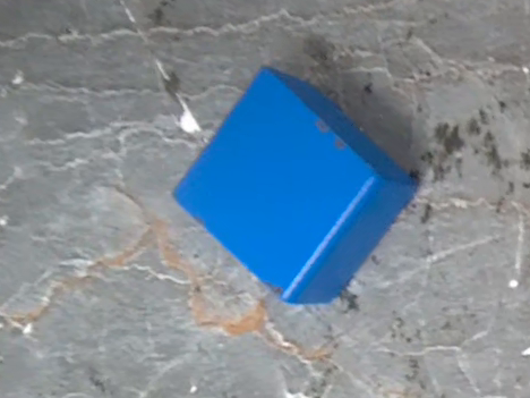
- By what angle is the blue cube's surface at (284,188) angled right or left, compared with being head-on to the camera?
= Left by 36°
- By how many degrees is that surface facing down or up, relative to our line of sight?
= Up by 7°
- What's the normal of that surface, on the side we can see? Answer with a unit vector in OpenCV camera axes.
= (-0.59, -0.09, -0.80)
